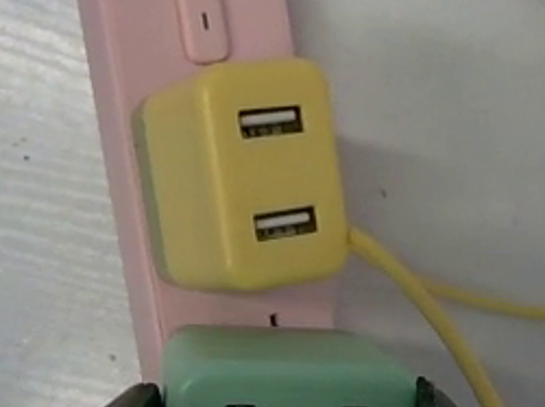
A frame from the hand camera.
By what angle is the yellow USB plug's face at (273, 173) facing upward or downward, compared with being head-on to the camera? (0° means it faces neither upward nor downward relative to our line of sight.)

Up by 3°

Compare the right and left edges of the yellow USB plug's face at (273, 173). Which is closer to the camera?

Left

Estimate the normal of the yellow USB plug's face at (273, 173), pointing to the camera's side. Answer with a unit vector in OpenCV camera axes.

(0.24, -0.02, -0.97)

